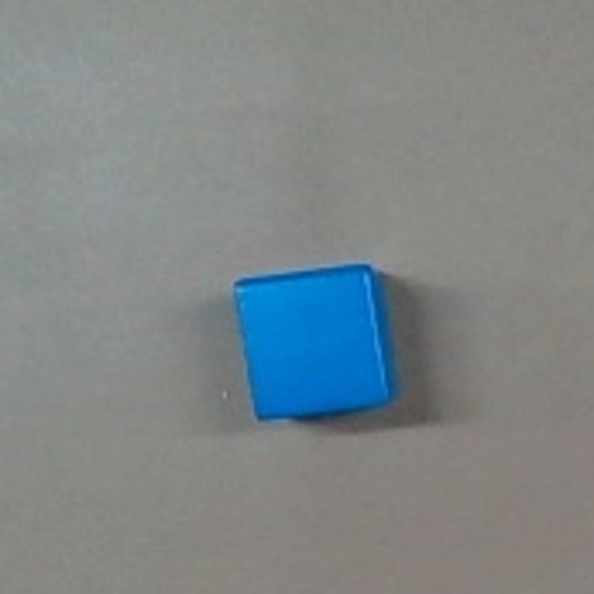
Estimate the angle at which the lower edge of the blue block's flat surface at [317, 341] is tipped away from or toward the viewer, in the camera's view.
0 deg
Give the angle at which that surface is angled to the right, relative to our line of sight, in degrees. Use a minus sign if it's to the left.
-10
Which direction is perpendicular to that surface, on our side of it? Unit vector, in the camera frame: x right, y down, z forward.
(-0.19, -0.03, -0.98)
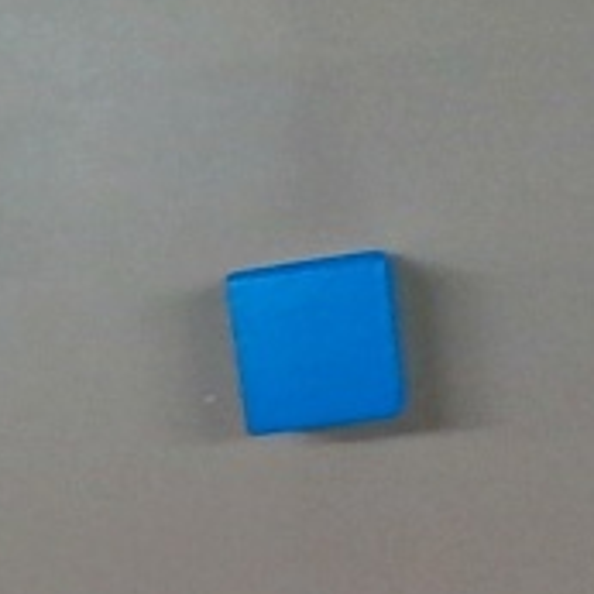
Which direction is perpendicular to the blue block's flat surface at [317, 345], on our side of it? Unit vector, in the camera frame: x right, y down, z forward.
(-0.17, 0.03, -0.98)
